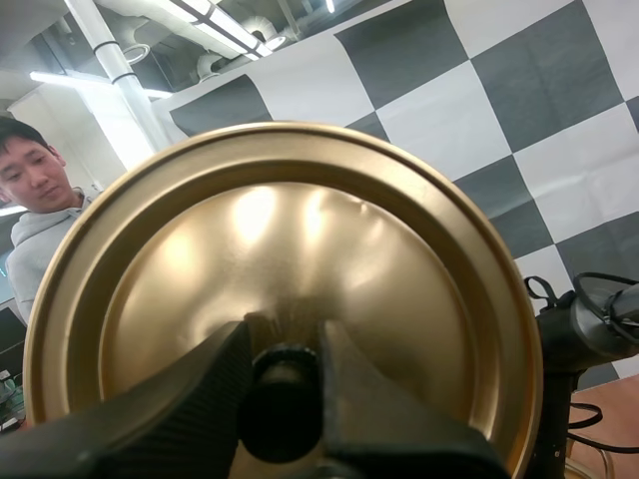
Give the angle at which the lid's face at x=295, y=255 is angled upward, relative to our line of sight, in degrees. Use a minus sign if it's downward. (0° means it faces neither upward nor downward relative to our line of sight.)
1
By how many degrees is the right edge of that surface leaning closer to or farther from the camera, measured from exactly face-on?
0°
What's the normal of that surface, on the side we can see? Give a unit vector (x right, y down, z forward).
[0.06, -0.07, -1.00]
